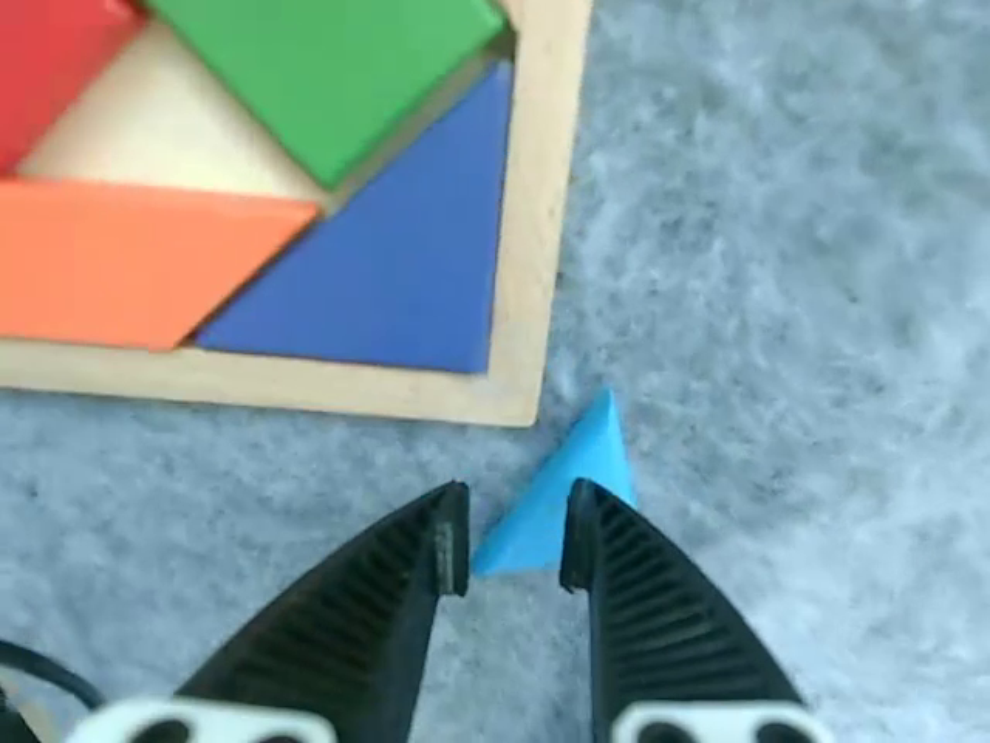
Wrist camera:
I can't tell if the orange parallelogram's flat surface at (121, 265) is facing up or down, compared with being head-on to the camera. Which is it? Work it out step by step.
Normal (right, down, forward): (-0.07, 0.38, -0.92)
Result: down
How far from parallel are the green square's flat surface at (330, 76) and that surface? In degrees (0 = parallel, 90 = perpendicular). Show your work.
Normal (right, down, forward): (-0.03, 0.43, -0.90)
Other normal: (-0.07, 0.38, -0.92)
Result: 4 degrees
